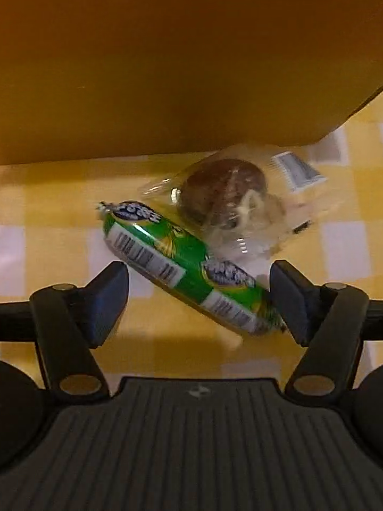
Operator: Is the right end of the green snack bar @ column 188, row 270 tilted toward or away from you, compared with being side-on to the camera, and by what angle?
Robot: away by 7 degrees
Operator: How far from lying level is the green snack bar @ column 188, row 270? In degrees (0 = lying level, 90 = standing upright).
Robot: 0 degrees
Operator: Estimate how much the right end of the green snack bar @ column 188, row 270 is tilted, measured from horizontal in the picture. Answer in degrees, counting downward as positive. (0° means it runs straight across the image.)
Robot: 35
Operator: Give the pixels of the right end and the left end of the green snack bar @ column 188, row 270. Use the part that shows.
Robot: column 279, row 330 and column 100, row 205
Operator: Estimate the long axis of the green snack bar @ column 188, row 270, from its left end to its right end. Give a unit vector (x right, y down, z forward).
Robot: x=0.81, y=0.57, z=0.09
